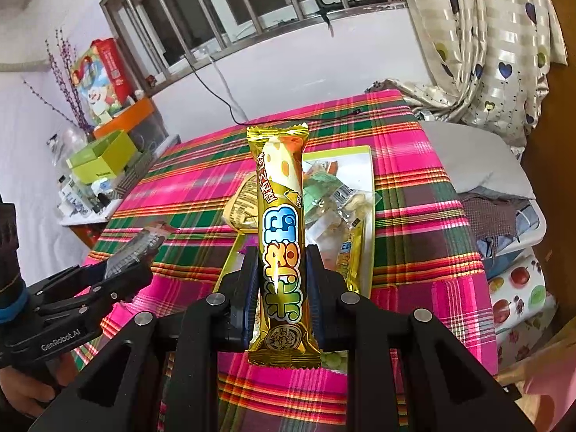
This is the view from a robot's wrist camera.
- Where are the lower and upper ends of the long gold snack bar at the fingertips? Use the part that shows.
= [286, 369] and [276, 125]
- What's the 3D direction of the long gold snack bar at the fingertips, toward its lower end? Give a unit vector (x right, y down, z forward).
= x=0.05, y=0.97, z=-0.22
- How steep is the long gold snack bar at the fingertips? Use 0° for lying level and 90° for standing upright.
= 30°
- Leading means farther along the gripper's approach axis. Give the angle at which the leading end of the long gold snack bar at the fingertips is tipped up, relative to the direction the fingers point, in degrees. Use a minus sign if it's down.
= 56
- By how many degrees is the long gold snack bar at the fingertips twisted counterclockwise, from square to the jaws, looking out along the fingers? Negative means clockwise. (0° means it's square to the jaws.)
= 3
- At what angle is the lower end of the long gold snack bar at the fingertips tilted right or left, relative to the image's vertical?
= 2° right
